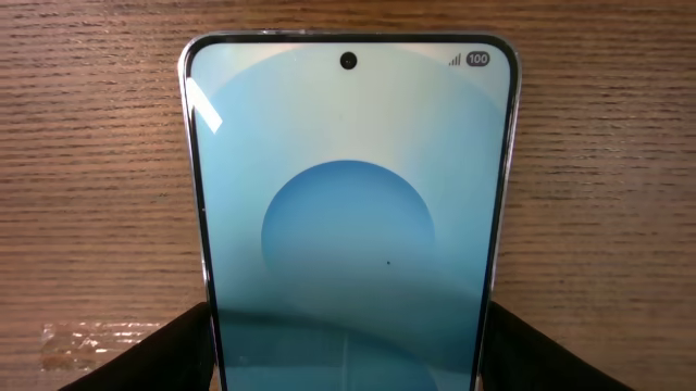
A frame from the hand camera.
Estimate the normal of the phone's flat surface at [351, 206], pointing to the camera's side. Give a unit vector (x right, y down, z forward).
(-0.01, 0.24, -0.97)
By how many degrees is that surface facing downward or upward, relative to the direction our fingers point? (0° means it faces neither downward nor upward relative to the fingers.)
12 deg up
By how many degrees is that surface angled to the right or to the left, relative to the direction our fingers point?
1 deg left
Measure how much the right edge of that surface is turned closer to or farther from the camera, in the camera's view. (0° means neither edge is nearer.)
0 deg
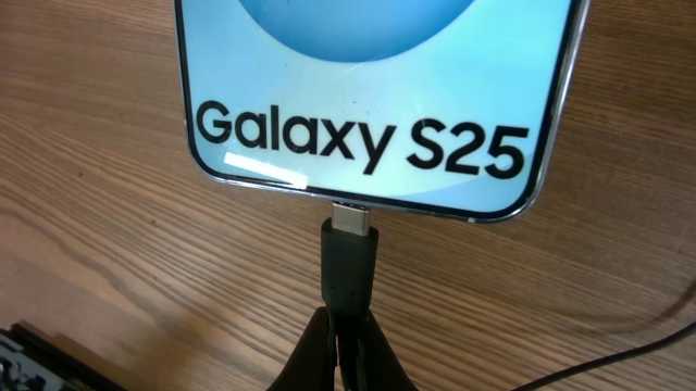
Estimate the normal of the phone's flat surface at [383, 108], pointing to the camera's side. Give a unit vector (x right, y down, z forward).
(-0.28, 0.27, -0.92)
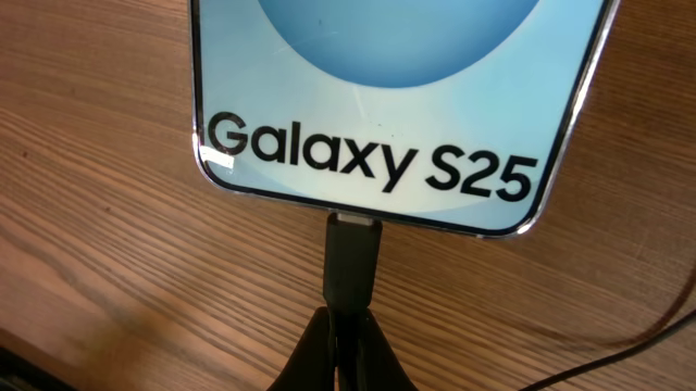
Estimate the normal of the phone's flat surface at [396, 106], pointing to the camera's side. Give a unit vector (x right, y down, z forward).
(-0.14, 0.32, -0.94)
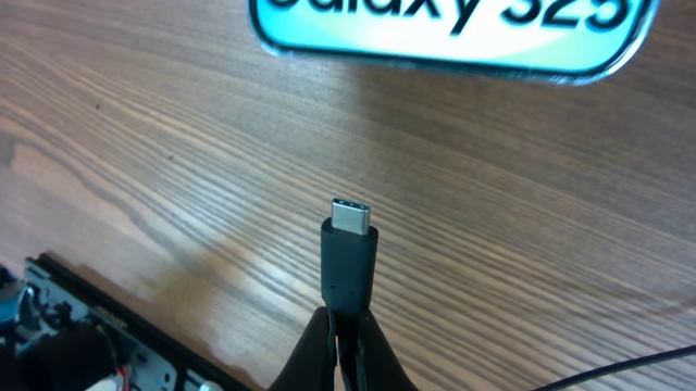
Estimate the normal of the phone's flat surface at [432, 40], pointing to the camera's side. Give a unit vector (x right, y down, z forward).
(-0.23, 0.37, -0.90)
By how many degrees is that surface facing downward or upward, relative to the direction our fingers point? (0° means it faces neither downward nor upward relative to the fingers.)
2 deg up
